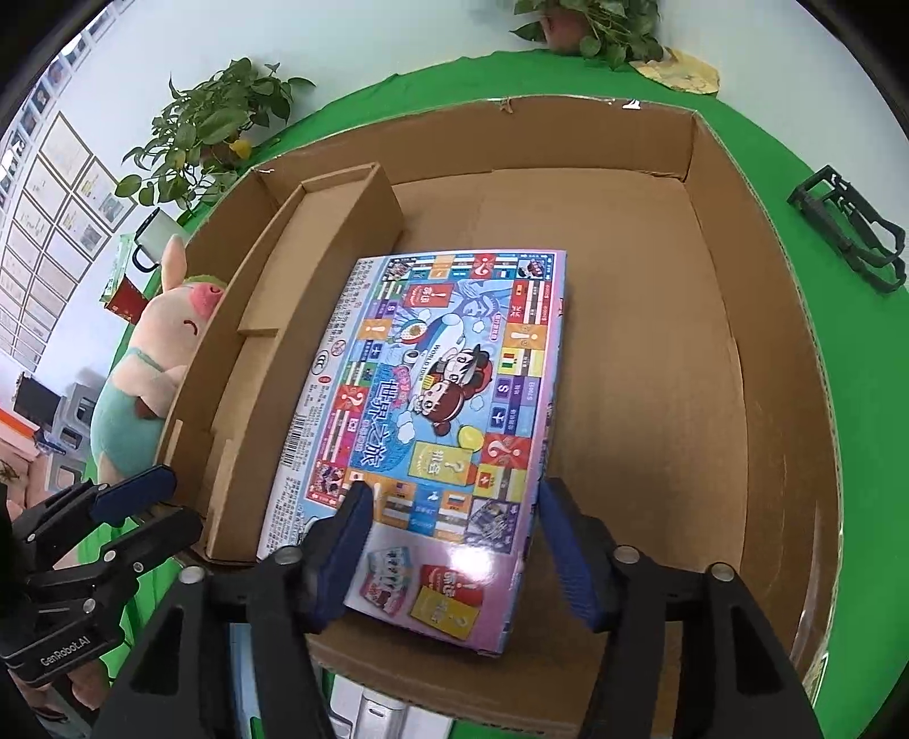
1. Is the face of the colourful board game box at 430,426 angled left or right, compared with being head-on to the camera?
Left
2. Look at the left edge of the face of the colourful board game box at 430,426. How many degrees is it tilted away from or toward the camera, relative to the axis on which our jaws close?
14 degrees away from the camera
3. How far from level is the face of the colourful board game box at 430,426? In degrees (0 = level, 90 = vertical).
1 degree
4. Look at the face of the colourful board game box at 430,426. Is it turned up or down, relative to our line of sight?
Up
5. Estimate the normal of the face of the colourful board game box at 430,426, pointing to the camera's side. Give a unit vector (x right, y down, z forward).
(-0.25, -0.45, -0.86)
